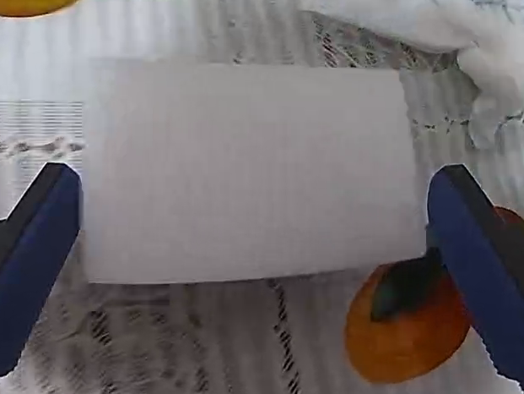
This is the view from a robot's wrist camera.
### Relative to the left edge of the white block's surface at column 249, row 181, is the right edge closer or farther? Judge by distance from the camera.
farther

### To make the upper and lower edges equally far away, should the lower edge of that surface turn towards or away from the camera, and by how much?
turn it 6 deg away from the camera

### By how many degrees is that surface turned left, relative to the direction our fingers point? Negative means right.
-14

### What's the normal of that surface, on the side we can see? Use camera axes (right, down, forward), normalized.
(0.23, -0.08, -0.97)

